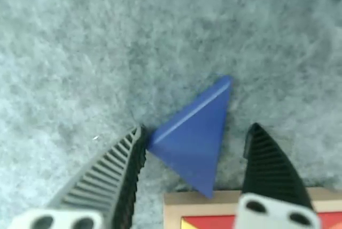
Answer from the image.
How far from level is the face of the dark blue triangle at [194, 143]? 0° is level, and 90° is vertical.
3°
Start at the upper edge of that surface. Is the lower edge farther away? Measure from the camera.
yes
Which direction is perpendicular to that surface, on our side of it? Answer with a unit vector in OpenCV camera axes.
x=0.00, y=0.47, z=-0.88
